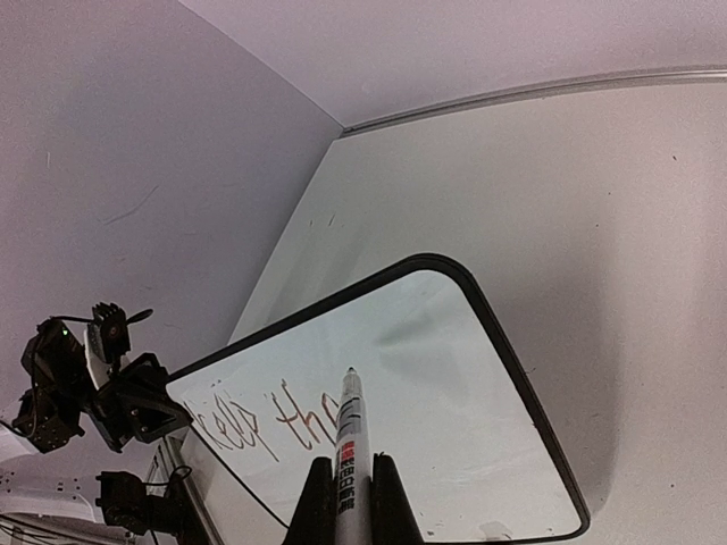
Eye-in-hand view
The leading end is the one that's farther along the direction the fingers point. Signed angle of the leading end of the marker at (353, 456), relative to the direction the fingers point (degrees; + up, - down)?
-26
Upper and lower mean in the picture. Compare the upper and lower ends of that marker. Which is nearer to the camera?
the lower end
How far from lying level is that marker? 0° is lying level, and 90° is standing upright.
33°
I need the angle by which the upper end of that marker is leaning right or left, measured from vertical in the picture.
1° left
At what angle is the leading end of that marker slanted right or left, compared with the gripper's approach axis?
1° left
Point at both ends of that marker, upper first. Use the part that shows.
(351, 368) and (354, 544)
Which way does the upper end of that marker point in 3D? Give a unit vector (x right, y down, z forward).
[-0.03, -0.01, 1.00]
